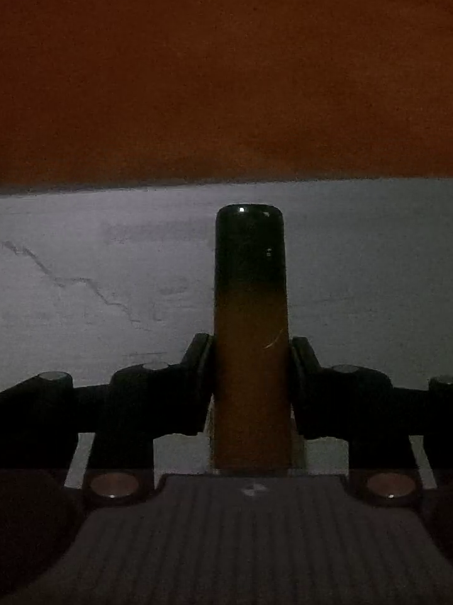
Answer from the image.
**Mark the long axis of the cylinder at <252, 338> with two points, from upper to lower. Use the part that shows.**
<249, 203> and <255, 473>

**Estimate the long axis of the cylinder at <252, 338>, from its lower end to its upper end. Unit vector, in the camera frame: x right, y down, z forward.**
(0.00, -0.94, 0.33)

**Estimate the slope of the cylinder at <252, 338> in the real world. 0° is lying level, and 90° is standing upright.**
0°

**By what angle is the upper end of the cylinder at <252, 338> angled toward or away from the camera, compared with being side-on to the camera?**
16° away

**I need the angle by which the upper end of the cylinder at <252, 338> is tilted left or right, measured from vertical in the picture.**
1° left

